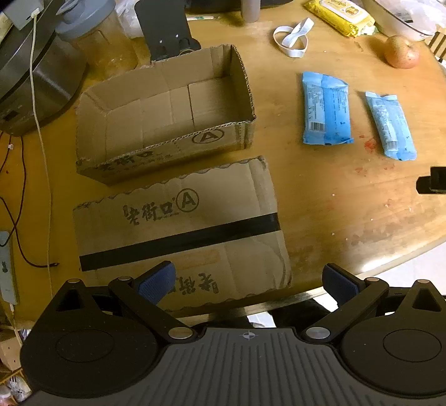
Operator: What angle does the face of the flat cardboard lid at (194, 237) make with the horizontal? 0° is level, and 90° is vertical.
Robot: 1 degree
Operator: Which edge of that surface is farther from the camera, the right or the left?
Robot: The left edge
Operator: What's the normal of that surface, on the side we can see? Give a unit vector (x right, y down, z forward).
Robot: x=-0.07, y=-0.11, z=-0.99
